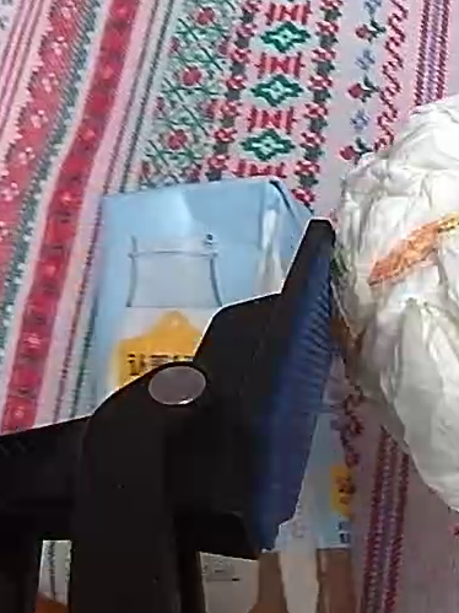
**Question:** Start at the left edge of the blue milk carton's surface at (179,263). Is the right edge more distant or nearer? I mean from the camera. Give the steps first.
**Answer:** Normal (right, down, forward): [-0.47, -0.21, -0.86]
Result: nearer

